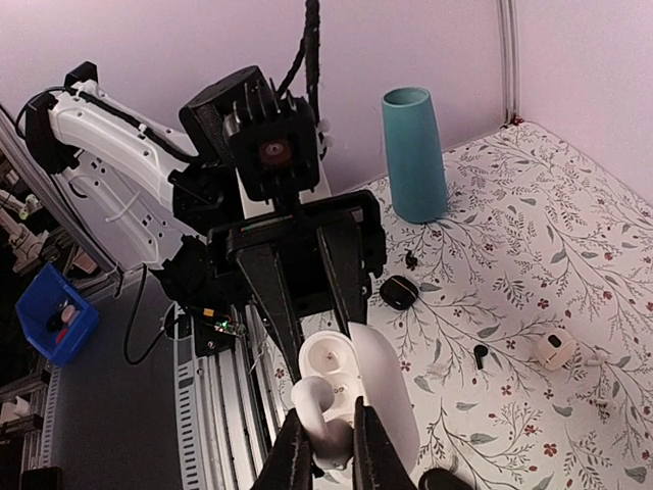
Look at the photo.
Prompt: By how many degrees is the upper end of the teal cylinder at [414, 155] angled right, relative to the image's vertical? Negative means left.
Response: -8

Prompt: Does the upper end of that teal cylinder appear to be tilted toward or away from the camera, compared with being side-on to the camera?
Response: toward

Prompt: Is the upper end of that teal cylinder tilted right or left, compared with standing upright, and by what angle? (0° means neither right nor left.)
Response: right by 1°

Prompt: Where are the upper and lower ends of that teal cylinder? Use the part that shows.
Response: [403, 87] and [421, 223]

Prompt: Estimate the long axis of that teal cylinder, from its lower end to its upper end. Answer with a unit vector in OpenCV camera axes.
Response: x=-0.25, y=-0.71, z=-0.66

